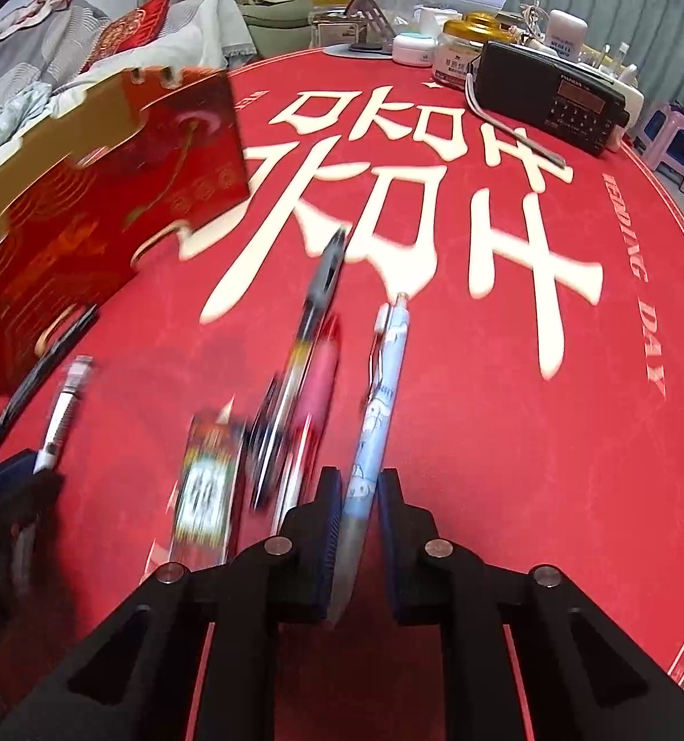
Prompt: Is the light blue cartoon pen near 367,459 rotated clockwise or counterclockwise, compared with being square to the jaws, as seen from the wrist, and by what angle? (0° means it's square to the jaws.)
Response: CW by 13°.

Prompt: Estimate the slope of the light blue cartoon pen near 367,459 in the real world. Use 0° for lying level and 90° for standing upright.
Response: 2°.

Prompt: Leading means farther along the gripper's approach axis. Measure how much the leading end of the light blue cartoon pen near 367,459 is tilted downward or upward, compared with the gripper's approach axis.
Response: Up by 54°.

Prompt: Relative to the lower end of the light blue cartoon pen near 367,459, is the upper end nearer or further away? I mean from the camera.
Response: Further away.

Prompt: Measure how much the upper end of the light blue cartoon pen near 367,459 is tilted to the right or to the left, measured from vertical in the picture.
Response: Right by 11°.

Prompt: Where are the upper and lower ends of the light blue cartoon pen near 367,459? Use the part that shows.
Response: 398,292 and 334,623

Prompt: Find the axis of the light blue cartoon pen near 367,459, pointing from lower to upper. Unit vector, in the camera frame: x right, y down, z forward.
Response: [0.21, -0.90, 0.39]

